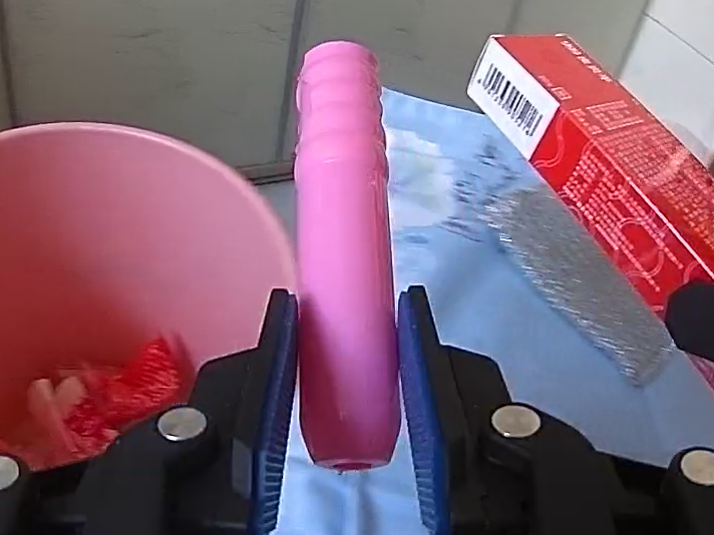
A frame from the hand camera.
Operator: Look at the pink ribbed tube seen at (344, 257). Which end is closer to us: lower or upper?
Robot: lower
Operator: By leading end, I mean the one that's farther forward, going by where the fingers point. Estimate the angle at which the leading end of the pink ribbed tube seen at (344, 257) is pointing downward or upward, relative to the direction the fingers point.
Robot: 39 degrees up
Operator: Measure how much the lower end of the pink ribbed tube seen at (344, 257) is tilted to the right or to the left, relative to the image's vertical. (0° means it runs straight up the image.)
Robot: 2 degrees right
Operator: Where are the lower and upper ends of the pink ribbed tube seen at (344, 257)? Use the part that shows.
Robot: (352, 471) and (336, 41)
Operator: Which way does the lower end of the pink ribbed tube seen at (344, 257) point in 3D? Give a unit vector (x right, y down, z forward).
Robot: (0.04, 0.91, -0.42)
